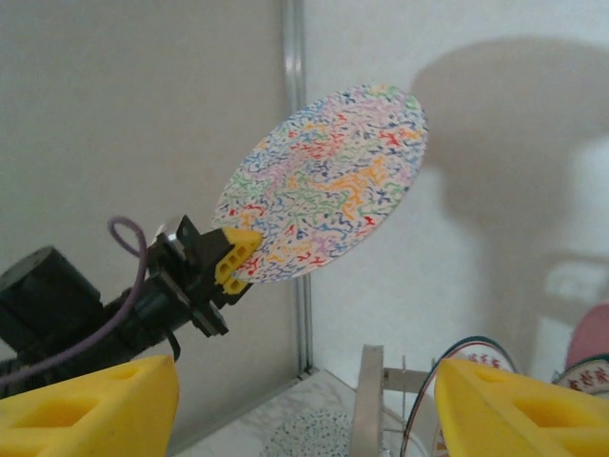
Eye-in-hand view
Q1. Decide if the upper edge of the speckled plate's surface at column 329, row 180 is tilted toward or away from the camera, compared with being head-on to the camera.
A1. away

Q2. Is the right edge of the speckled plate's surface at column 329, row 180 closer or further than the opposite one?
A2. closer

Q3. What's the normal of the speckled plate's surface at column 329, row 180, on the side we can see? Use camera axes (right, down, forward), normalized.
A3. (-0.55, -0.56, -0.62)

